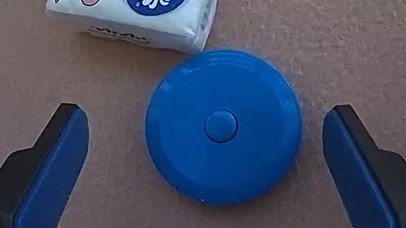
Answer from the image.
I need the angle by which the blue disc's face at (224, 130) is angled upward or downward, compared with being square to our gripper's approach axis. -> 33° upward
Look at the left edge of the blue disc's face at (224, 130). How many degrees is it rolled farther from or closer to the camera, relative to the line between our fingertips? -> 10° farther from the camera
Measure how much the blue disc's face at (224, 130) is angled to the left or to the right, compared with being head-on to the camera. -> 7° to the left
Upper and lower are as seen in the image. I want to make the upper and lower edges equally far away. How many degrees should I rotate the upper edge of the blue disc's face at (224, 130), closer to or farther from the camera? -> turn it 1° closer to the camera
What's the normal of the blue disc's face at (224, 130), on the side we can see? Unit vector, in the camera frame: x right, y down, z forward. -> (-0.17, -0.05, -0.98)
